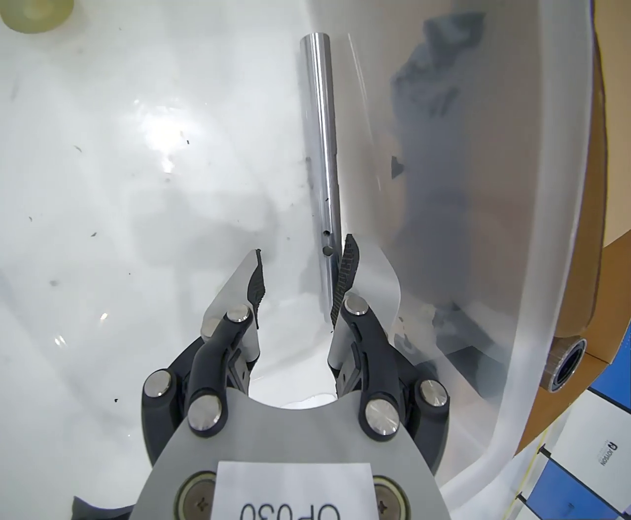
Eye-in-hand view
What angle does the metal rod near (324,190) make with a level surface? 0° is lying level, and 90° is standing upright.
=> 0°.
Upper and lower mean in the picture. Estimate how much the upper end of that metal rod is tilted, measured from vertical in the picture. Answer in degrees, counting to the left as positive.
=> 4
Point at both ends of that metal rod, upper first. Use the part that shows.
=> (312,33) and (332,316)
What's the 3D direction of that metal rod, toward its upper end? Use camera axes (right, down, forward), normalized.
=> [-0.07, -0.94, -0.33]
